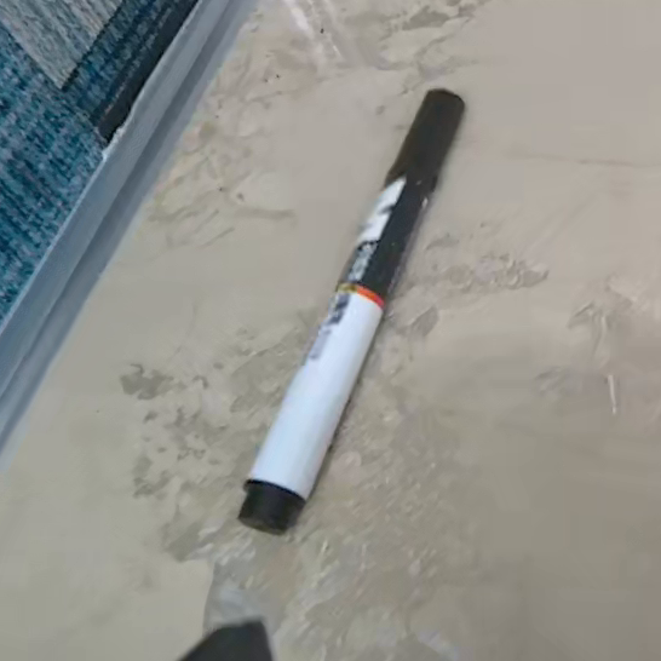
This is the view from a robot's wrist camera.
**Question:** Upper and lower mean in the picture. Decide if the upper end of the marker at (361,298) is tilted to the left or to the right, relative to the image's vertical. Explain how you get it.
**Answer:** Ends: upper (451,92); lower (260,531)
Result: Right

